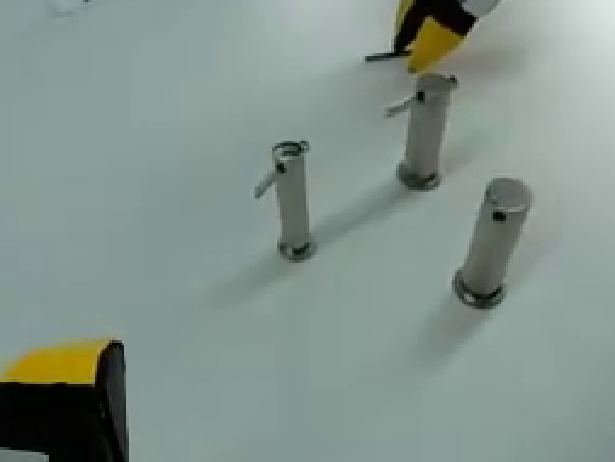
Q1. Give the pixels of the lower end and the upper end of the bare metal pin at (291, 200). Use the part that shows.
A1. (297, 259) and (286, 142)

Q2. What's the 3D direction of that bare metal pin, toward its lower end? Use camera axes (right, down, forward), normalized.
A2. x=0.05, y=0.65, z=0.76

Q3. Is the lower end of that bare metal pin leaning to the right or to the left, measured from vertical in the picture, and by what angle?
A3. To the right by 6°

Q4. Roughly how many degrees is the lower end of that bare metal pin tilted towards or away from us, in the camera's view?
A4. Away from us by 46°

